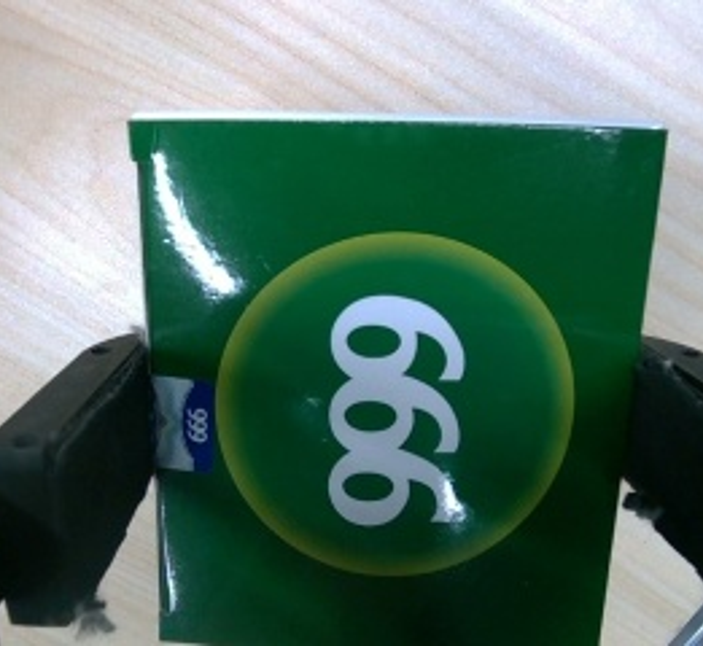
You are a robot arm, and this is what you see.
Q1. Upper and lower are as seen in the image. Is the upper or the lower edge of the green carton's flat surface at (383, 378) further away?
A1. The lower edge.

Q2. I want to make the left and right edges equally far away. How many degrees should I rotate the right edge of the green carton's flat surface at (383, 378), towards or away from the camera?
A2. Turn it towards the camera by 3 degrees.

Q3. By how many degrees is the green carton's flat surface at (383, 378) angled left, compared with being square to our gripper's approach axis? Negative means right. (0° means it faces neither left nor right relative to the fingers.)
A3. 2

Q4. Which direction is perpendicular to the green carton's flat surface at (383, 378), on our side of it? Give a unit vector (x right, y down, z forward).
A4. [0.00, 0.19, -0.98]

